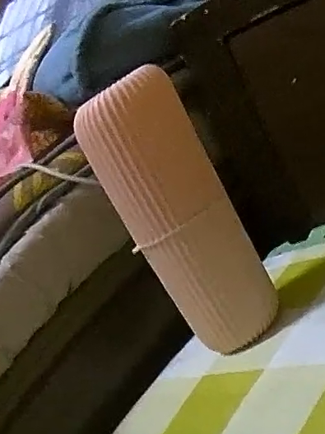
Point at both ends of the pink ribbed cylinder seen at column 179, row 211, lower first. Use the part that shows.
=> column 255, row 339 and column 111, row 84
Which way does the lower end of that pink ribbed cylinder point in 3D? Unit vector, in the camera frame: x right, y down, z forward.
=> [0.53, 0.82, 0.22]
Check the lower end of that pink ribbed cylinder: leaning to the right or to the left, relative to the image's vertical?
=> right
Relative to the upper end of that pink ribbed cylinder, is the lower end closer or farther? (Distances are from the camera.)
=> farther
